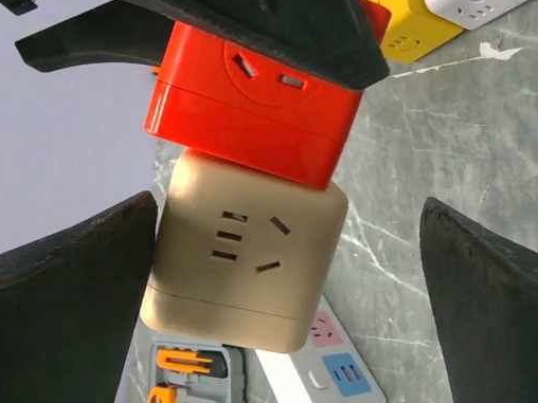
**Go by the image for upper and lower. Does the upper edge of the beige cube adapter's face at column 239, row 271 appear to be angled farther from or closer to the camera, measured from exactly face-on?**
closer

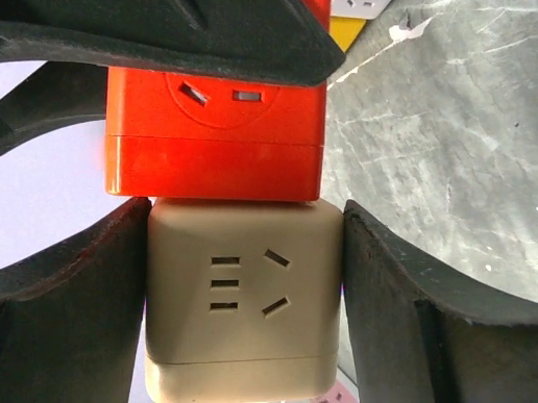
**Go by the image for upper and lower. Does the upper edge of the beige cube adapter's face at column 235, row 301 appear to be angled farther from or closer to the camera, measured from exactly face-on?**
closer

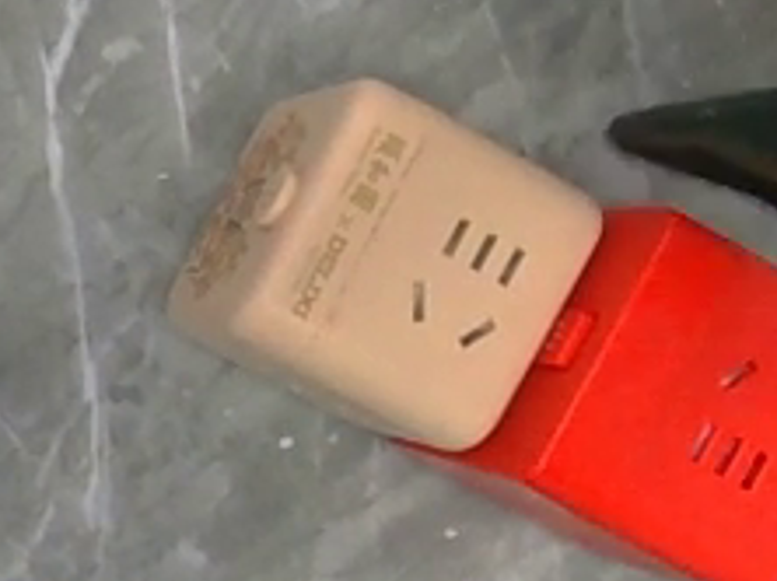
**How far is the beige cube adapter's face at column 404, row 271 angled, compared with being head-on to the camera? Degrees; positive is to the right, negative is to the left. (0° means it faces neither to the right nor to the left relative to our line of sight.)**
24

